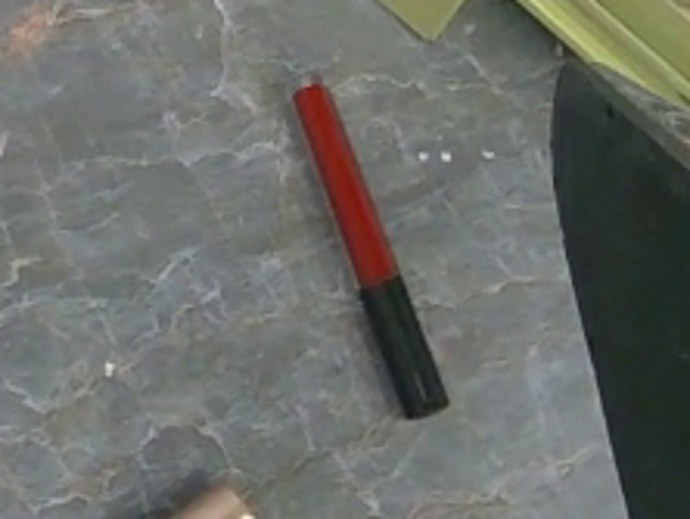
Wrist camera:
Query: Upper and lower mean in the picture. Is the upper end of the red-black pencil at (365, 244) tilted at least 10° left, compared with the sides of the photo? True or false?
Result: True
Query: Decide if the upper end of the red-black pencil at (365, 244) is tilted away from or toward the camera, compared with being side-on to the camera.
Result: Away
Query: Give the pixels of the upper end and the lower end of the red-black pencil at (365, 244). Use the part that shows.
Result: (307, 83) and (427, 416)
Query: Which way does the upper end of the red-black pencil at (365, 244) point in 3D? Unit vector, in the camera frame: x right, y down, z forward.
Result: x=-0.32, y=-0.93, z=0.15
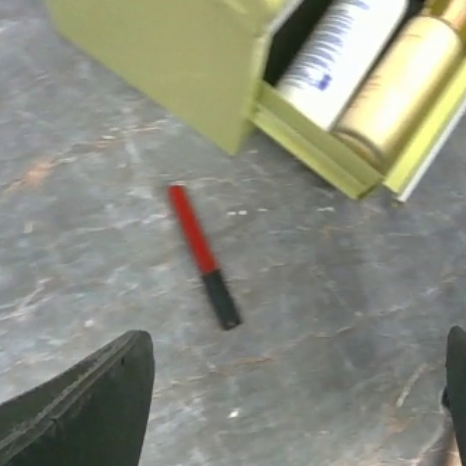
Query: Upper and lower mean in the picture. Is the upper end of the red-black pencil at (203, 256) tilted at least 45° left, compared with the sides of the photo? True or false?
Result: False
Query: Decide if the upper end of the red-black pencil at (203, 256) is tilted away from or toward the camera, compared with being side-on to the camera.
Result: Away
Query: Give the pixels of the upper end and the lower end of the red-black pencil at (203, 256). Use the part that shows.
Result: (173, 184) and (233, 327)
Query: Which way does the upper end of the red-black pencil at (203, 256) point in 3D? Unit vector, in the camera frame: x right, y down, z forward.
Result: x=-0.38, y=-0.90, z=0.22
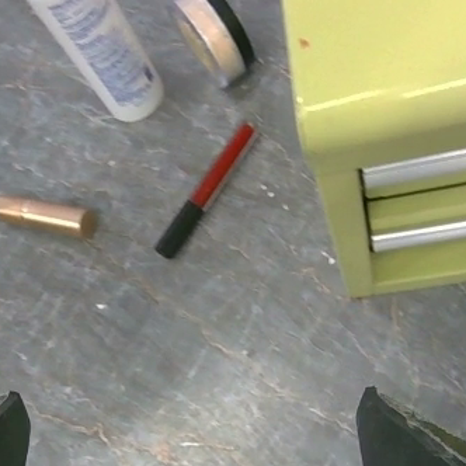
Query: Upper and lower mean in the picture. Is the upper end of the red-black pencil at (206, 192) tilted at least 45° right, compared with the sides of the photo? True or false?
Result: False
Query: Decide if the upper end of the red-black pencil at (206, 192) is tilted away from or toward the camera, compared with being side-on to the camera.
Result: Away
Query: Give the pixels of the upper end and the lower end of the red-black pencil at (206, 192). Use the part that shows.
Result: (251, 125) and (163, 256)
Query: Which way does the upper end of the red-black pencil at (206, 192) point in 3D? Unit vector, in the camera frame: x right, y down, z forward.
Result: x=0.55, y=-0.81, z=0.21
